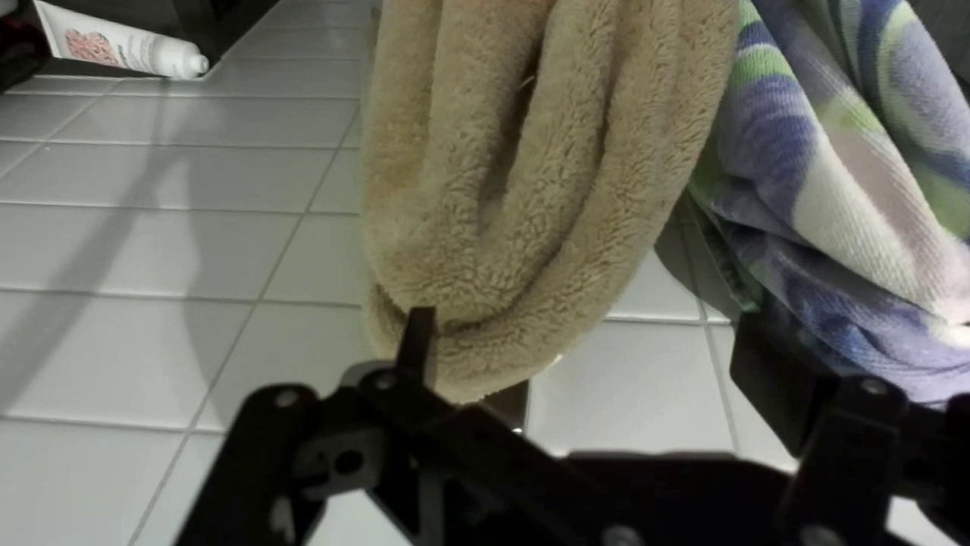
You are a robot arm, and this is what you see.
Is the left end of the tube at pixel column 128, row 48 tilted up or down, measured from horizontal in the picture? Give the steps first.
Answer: Ends: left column 34, row 28; right column 208, row 65
Result: up
